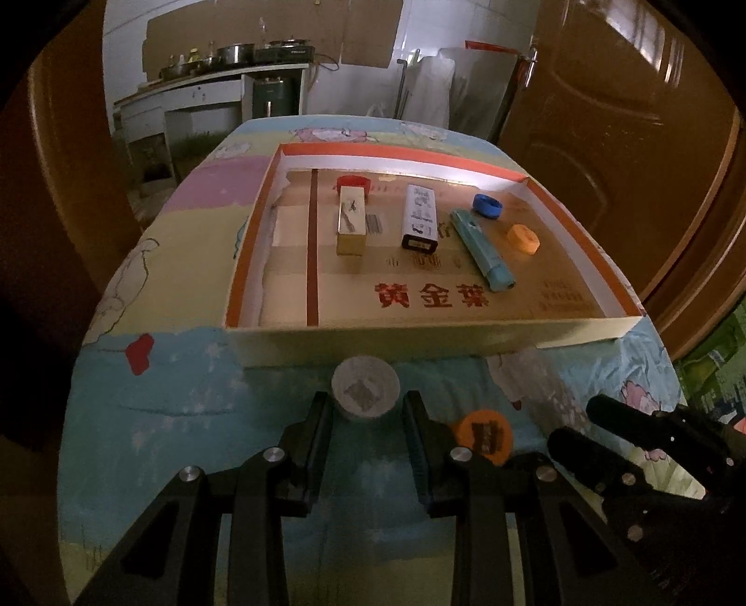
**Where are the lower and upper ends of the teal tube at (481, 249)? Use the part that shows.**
(505, 291) and (455, 209)

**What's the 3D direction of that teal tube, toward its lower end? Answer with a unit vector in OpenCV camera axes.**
[0.22, 0.80, -0.56]

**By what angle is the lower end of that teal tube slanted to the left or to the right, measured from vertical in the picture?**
32° right.

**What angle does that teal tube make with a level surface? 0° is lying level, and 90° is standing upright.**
3°.

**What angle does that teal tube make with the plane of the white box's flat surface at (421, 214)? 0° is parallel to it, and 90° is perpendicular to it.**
0°.

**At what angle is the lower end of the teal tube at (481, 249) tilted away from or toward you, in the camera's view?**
36° toward.

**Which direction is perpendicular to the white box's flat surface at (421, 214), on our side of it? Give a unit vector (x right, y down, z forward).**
[0.17, -0.60, -0.78]

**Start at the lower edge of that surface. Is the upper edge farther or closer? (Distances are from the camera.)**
Farther.

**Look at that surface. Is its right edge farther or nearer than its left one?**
Farther.

